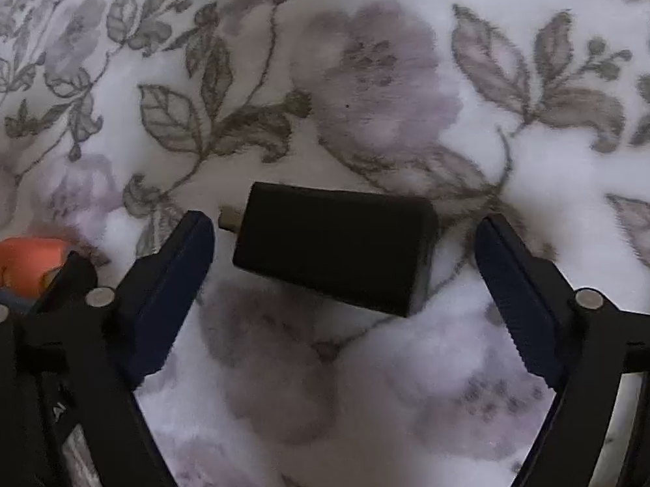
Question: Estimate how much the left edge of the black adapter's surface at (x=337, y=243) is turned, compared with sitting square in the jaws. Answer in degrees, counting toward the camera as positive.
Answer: -19

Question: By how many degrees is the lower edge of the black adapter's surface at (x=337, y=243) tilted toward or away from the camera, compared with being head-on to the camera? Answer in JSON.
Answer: {"direction": "toward", "degrees": 8}

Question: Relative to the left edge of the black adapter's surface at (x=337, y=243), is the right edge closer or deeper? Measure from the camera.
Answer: closer

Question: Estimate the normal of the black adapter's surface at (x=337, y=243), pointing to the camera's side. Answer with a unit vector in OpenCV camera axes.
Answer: (-0.35, -0.13, -0.93)

